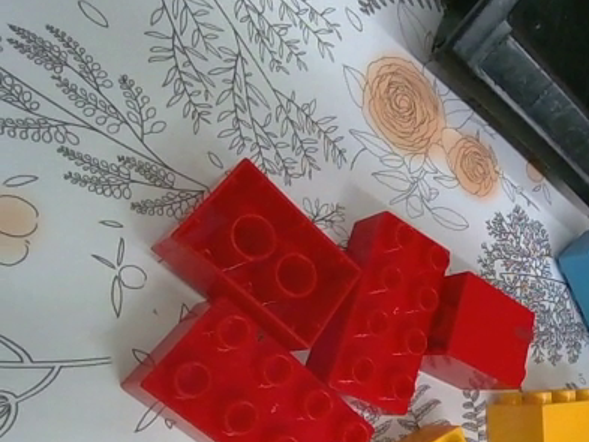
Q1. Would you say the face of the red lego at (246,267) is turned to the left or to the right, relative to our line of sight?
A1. right

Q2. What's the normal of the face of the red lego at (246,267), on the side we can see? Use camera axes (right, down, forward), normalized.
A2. x=0.42, y=-0.17, z=-0.89

